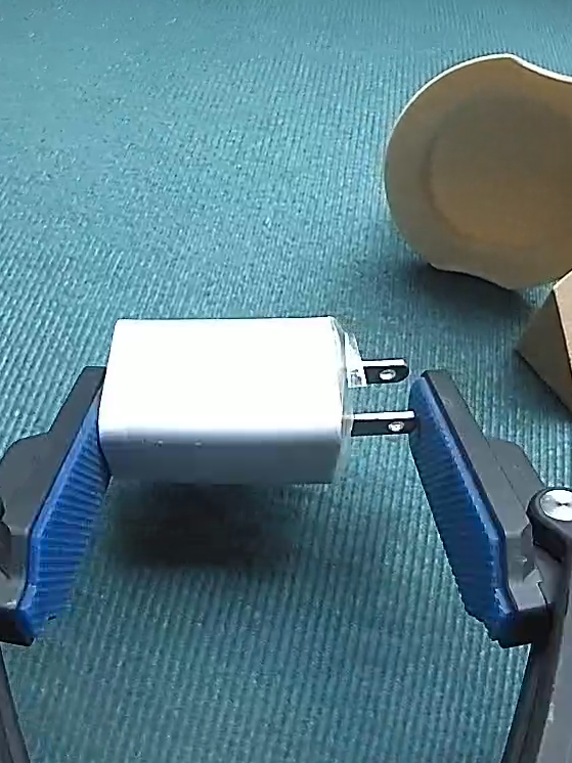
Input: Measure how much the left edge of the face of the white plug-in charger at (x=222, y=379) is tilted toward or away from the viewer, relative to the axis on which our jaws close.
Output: Away by 1 degree
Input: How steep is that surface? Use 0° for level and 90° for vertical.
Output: 4 degrees
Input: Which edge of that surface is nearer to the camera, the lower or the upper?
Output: Lower
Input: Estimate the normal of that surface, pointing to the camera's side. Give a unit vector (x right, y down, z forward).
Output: [0.04, -0.48, -0.88]
